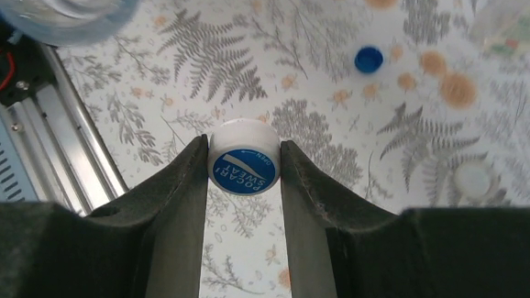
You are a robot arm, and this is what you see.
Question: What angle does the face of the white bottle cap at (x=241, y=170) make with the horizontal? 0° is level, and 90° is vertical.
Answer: 47 degrees

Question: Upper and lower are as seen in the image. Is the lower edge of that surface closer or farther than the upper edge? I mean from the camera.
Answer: farther

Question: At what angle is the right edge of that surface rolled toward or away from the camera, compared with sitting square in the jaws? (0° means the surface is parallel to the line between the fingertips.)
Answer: 0 degrees

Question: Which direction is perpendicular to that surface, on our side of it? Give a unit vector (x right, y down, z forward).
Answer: [0.02, 0.63, -0.78]

